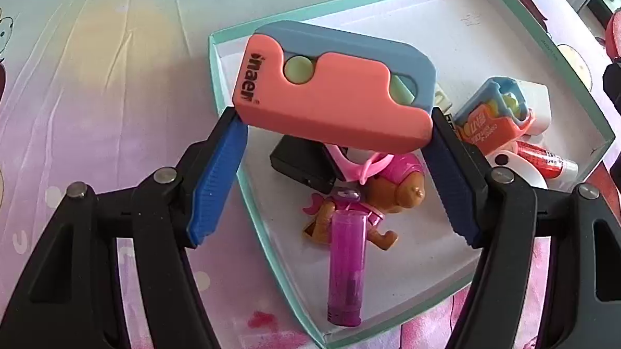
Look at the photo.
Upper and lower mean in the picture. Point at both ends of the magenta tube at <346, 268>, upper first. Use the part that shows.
<351, 210> and <341, 326>
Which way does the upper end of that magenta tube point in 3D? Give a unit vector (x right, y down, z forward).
x=0.06, y=-0.99, z=-0.16
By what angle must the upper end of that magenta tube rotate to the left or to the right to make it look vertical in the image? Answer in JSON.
{"turn": "left", "degrees": 5}
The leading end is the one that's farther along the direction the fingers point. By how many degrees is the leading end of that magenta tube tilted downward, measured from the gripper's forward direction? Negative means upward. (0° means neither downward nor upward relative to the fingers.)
-58
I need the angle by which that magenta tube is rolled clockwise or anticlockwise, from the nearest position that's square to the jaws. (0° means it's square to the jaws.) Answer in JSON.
{"direction": "clockwise", "degrees": 4}
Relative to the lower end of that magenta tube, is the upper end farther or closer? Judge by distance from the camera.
Closer.
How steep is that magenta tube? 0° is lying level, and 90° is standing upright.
23 degrees.
